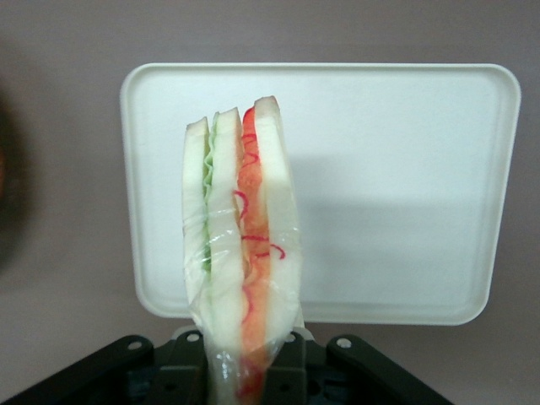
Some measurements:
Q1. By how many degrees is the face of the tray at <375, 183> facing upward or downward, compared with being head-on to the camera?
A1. 8° down.

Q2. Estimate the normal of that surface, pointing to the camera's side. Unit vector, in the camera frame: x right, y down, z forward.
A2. (-0.05, 0.19, -0.98)

